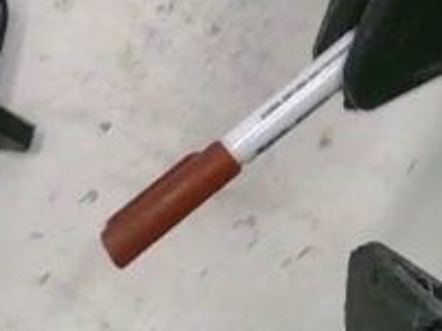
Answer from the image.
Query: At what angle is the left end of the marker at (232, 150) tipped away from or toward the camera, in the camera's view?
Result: 4 deg toward
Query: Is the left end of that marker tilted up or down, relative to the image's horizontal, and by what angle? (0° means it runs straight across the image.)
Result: 38 deg down
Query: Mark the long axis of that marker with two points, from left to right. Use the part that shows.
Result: (103, 249) and (365, 48)
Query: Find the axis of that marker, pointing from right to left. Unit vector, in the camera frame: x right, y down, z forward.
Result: (-0.79, 0.61, -0.04)
